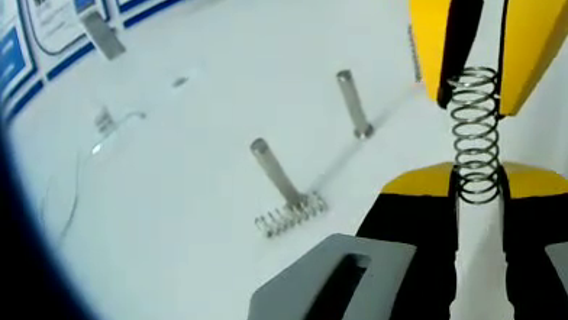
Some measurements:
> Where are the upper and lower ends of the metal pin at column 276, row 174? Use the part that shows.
column 255, row 140 and column 299, row 206
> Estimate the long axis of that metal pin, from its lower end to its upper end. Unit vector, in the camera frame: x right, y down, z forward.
(-0.40, -0.68, -0.61)
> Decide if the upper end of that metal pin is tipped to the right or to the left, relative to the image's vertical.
to the left
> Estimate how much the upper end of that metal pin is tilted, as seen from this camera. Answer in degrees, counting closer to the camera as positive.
39
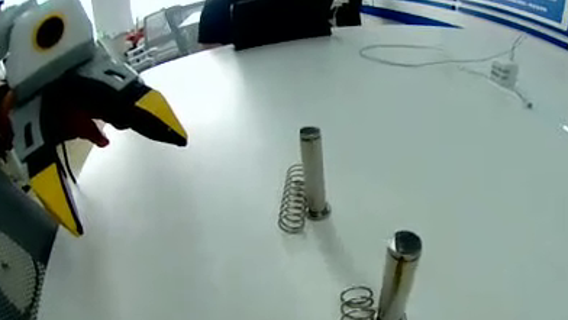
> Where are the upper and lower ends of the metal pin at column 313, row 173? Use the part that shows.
column 309, row 127 and column 318, row 219
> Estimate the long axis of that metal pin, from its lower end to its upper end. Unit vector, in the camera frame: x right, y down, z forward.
(-0.14, -0.83, -0.54)
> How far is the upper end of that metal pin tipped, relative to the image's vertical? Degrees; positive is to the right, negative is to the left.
-6
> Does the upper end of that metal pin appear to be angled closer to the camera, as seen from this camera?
yes
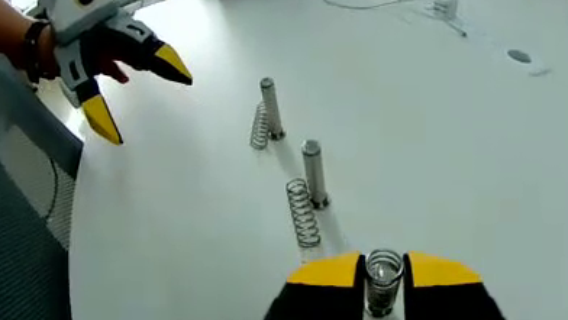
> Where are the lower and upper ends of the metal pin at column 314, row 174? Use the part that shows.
column 321, row 208 and column 309, row 139
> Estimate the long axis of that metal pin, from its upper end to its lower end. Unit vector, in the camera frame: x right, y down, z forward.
(0.17, 0.69, 0.71)
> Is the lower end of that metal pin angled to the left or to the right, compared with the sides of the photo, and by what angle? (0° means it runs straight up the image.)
10° to the right
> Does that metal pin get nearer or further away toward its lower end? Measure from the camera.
further away
